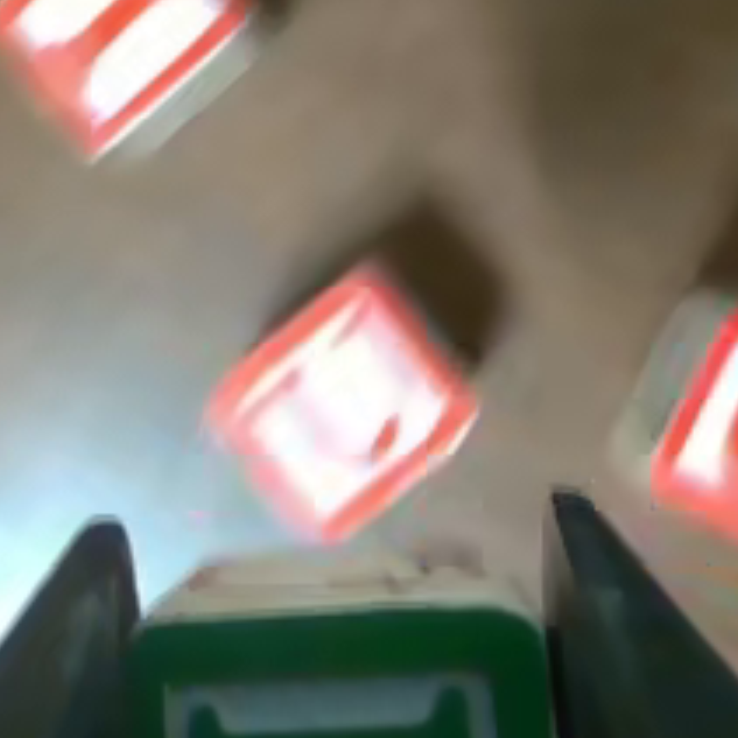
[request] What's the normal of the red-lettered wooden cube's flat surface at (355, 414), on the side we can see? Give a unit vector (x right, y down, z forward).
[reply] (-0.04, 0.14, -0.99)
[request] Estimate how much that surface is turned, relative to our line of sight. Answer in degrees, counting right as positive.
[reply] -3
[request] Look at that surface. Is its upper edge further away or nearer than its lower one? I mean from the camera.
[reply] nearer
